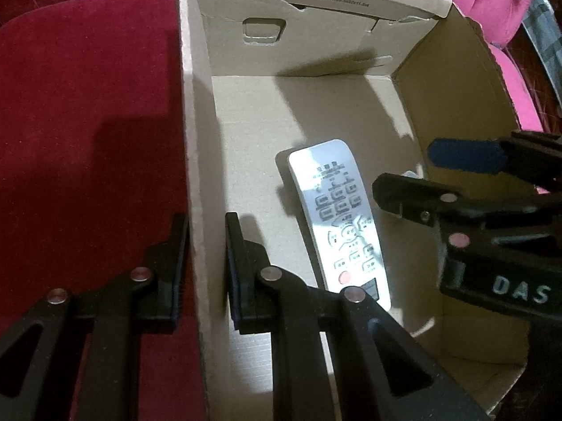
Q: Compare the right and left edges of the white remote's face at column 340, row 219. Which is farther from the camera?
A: Right
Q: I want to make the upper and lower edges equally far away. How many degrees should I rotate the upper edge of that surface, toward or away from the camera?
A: Turn it toward the camera by 4 deg
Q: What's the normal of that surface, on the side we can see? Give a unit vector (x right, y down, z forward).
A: [0.30, -0.08, -0.95]
